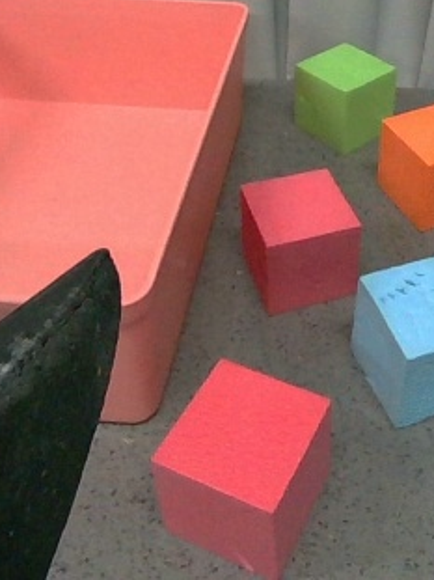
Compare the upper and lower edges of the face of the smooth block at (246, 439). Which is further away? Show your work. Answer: Normal (right, down, forward): [-0.07, -0.69, -0.72]
Result: Upper
